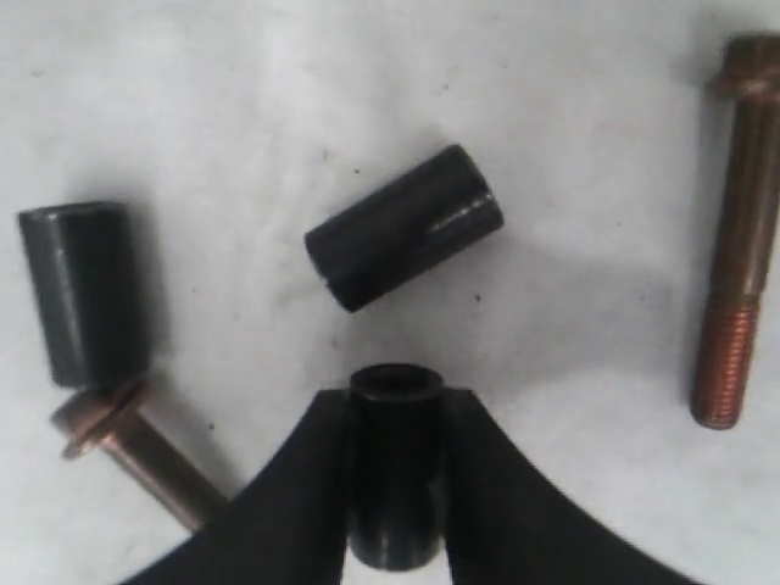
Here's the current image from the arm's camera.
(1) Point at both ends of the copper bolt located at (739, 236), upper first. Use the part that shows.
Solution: (756, 34) and (723, 430)
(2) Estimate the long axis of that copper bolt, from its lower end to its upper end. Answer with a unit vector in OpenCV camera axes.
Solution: x=-0.07, y=-0.95, z=-0.30
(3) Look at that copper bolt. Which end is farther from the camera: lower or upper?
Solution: Lower
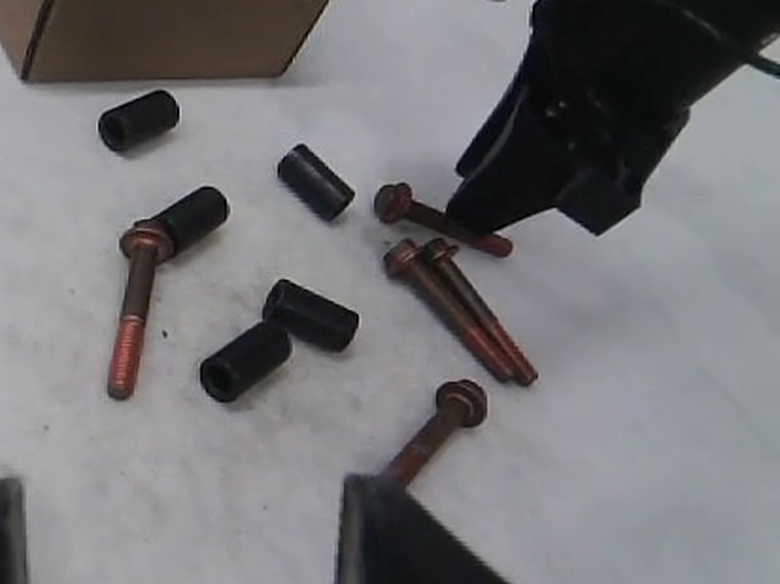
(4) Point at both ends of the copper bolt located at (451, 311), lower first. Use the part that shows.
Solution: (512, 378) and (392, 248)
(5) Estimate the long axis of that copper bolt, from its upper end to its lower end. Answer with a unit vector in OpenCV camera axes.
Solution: x=0.65, y=0.75, z=-0.12
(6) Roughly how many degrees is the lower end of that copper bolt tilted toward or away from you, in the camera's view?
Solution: Toward by 4°
